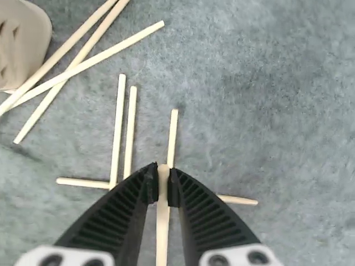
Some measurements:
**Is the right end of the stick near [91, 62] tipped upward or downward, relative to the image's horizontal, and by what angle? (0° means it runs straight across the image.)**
Upward by 28 degrees.

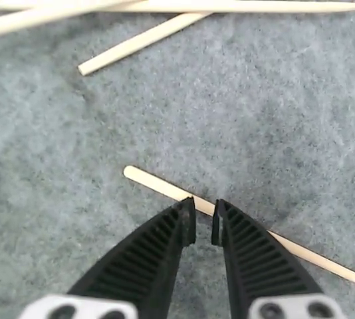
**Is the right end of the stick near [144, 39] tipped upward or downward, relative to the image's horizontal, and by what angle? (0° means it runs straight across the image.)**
Upward by 26 degrees.

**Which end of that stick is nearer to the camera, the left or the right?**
The left end.

